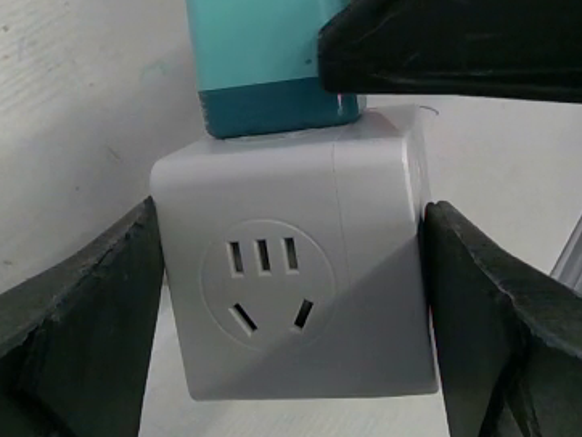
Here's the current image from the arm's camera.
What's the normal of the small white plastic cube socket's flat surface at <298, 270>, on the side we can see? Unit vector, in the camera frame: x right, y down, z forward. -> [-0.21, 0.25, -0.94]
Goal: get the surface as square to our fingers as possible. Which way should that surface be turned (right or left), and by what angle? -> turn it right by 13 degrees
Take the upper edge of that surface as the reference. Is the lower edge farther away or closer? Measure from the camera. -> farther away
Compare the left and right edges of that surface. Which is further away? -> left
